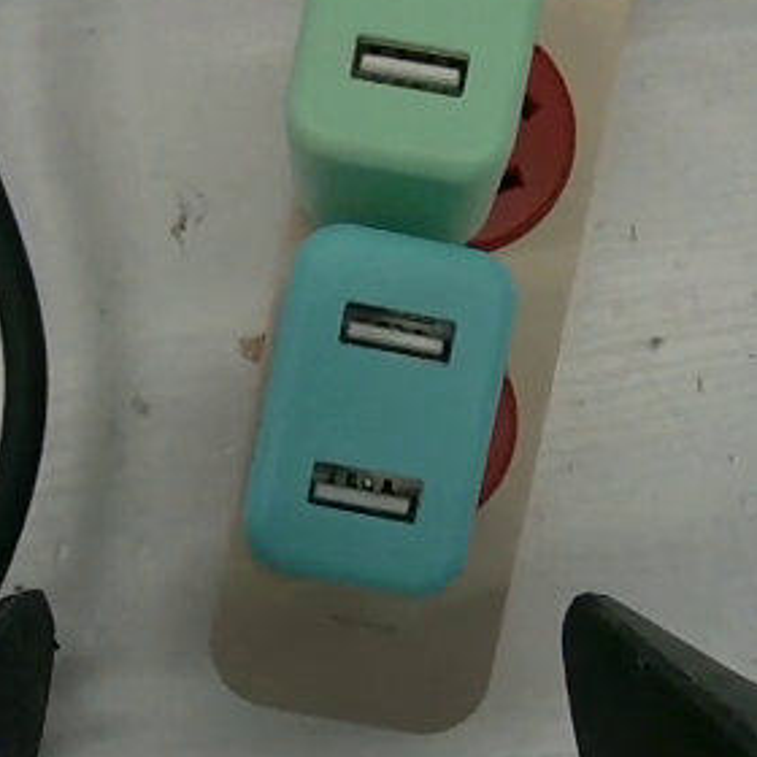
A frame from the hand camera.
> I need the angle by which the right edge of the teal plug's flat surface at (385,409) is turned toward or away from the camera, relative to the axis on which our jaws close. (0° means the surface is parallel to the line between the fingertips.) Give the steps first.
Normal (right, down, forward): (0.01, -0.03, -1.00)
Line between the fingertips: (1.00, 0.00, 0.06)
Result: Toward by 3 degrees
